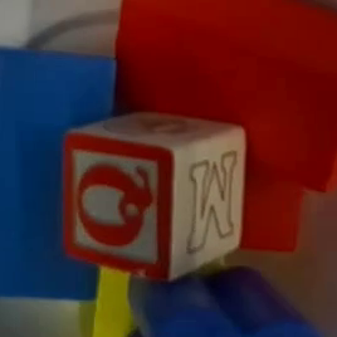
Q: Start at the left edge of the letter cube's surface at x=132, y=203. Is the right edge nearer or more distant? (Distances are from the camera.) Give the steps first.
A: Normal (right, down, forward): x=-0.54, y=0.20, z=-0.82
Result: Nearer.
